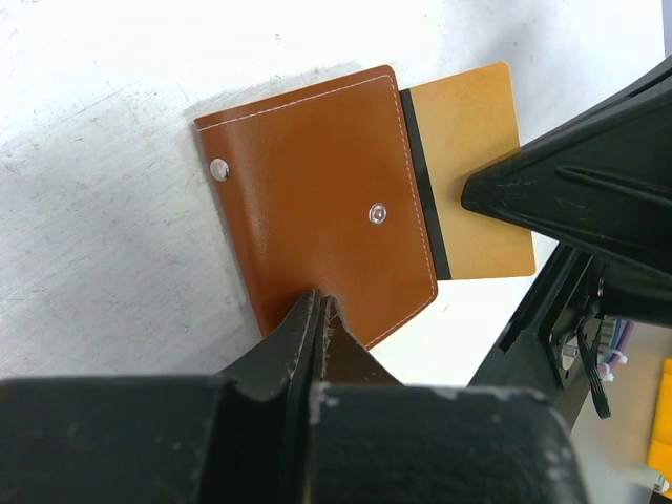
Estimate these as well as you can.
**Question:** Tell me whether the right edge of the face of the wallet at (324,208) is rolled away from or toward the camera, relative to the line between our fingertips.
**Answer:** Away.

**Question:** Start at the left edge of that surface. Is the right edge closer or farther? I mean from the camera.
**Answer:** Farther.

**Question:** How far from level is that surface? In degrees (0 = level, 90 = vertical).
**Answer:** 6°.

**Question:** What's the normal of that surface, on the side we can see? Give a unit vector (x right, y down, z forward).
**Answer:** x=0.57, y=0.14, z=-0.81

